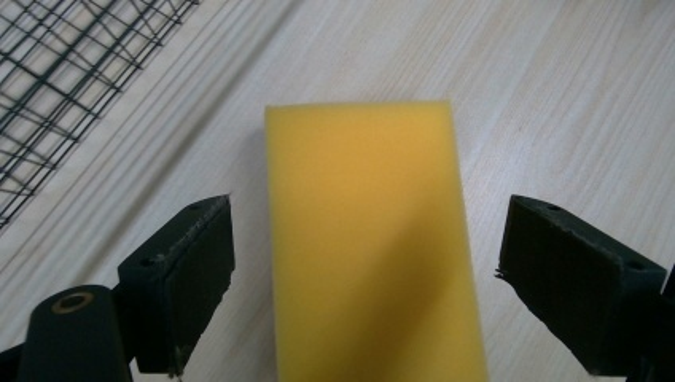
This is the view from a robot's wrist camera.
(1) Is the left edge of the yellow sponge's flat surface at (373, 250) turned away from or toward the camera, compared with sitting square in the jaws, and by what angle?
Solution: 6 deg toward the camera
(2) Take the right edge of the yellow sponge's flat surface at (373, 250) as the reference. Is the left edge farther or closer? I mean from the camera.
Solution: closer
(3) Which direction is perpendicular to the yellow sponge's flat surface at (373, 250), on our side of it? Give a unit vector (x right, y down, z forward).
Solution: x=0.10, y=-0.16, z=-0.98
